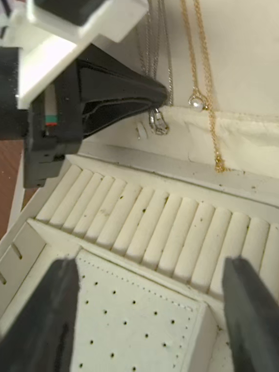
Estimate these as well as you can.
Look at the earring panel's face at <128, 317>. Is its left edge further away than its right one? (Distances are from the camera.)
yep
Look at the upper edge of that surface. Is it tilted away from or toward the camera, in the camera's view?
away from the camera
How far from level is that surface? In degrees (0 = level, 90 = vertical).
1°
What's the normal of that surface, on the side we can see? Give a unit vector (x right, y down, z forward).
(-0.31, -0.56, -0.77)
